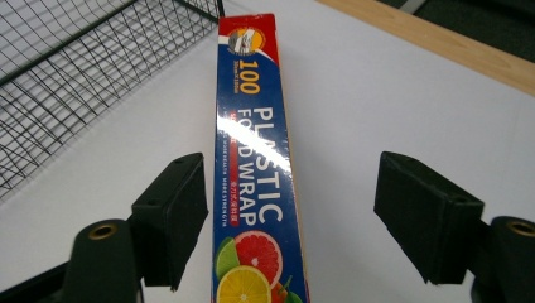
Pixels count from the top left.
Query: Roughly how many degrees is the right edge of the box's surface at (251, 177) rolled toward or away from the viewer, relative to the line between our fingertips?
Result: Toward by 3°
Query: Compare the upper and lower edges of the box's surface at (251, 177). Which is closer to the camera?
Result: Lower
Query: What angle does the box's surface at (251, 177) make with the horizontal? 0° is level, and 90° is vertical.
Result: 1°
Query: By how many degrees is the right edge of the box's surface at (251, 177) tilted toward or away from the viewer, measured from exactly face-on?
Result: Toward by 5°
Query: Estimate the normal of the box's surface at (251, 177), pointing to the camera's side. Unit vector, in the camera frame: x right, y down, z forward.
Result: [-0.04, -0.47, -0.88]
